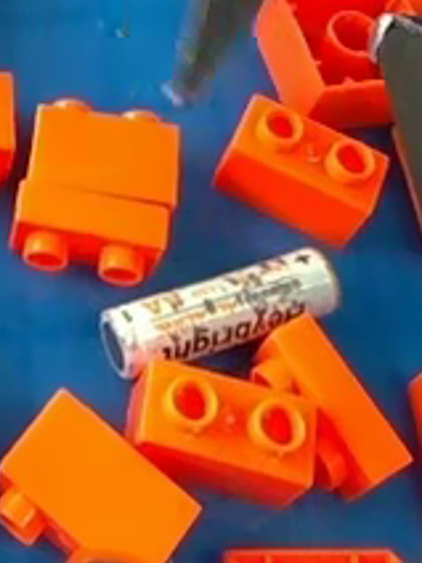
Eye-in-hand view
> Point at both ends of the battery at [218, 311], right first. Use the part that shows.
[335, 275] and [104, 347]
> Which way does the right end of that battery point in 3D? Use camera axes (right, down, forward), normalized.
[0.87, -0.28, 0.41]
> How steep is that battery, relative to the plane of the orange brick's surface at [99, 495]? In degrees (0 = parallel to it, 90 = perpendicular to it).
5°
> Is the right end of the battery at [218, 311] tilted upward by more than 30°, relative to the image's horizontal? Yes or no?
no
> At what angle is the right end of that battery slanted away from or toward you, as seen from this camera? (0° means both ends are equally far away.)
away by 24°
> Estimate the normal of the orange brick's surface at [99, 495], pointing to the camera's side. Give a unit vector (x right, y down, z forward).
[0.21, -0.38, -0.90]
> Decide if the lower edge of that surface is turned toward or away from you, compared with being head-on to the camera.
toward
